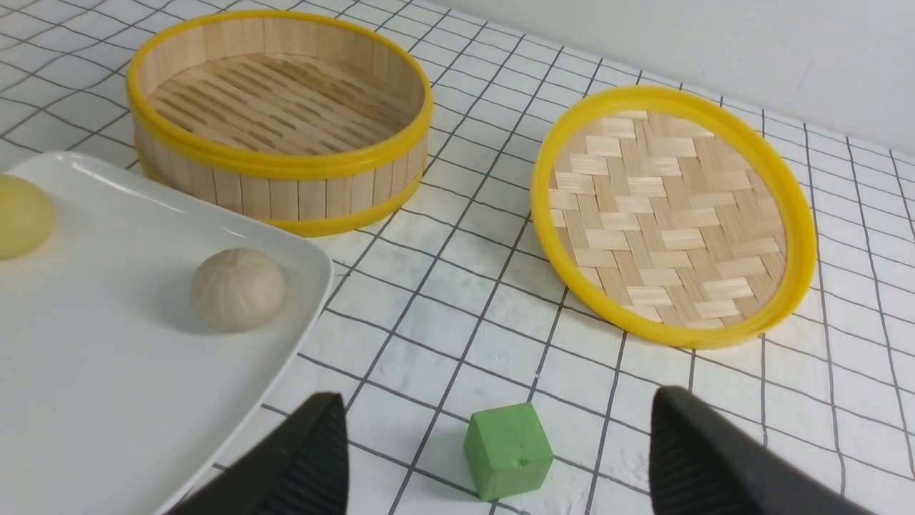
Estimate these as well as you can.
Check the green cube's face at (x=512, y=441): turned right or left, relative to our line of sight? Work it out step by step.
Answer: Normal (right, down, forward): [0.12, -0.71, -0.69]
Result: Right
